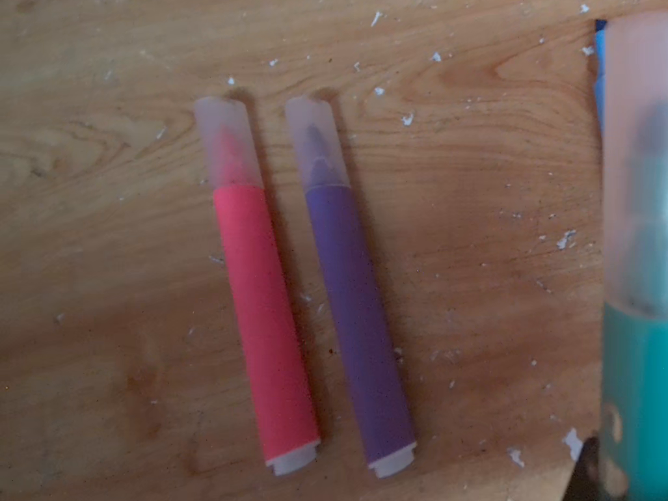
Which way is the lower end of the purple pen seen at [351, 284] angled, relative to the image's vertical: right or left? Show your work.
Ends: lower [394, 473]; upper [308, 96]
Result: right
